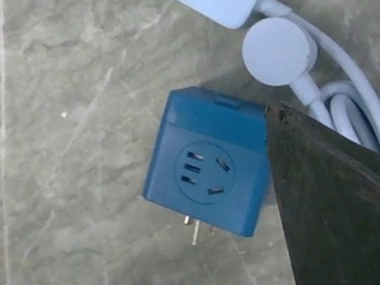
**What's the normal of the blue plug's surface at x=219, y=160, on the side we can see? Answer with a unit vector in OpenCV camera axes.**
[-0.21, 0.17, -0.96]

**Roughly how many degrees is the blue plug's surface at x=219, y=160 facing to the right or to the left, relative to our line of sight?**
9 degrees left

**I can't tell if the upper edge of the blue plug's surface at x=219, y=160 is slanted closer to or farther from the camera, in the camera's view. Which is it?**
closer

